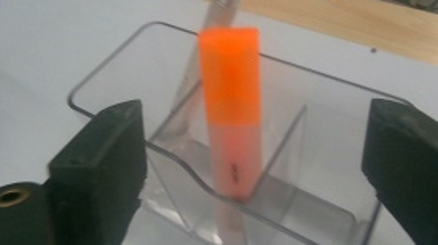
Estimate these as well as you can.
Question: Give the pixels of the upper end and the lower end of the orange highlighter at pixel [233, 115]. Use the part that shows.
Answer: [226, 27] and [241, 201]

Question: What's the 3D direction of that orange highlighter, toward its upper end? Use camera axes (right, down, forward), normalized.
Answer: (-0.10, -0.86, -0.49)

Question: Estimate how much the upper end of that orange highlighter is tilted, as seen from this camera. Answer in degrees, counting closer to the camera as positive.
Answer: 31

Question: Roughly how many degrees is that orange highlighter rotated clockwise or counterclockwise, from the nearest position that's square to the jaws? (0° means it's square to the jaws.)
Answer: 5° counterclockwise

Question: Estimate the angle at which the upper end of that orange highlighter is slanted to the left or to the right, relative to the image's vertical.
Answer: 5° to the left

